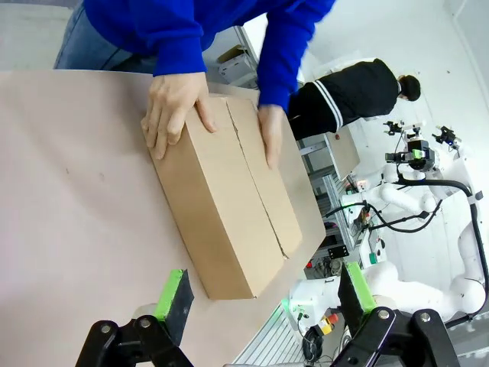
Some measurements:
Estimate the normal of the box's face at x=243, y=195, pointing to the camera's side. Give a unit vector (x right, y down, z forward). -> x=0.79, y=-0.28, z=-0.55
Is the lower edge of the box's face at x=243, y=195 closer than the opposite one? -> Yes
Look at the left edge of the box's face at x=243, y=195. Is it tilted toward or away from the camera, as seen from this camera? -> Toward
